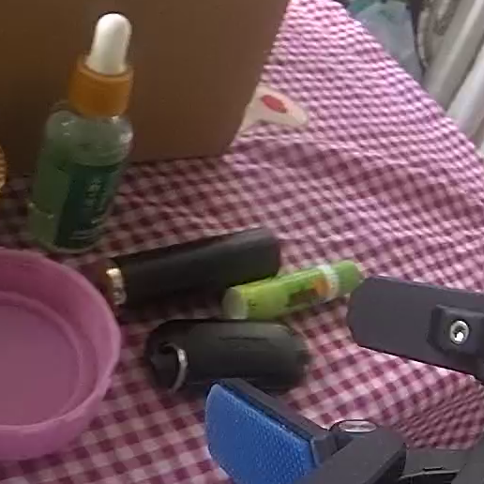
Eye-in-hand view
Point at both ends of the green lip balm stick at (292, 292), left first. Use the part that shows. (221, 311) and (363, 271)
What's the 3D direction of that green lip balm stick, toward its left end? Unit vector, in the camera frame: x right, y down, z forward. (-0.79, 0.16, -0.59)
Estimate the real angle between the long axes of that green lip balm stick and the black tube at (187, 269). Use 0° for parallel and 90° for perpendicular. 2°
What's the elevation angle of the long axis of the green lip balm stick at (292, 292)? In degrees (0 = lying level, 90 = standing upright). 0°
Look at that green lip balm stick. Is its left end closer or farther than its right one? closer
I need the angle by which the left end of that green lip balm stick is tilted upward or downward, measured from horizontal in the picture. downward by 15°
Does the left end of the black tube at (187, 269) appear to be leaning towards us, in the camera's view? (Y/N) Y
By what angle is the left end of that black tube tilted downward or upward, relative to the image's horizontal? downward by 13°
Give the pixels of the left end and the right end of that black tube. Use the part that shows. (93, 289) and (280, 248)
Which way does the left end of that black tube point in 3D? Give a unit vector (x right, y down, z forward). (-0.78, 0.16, -0.61)
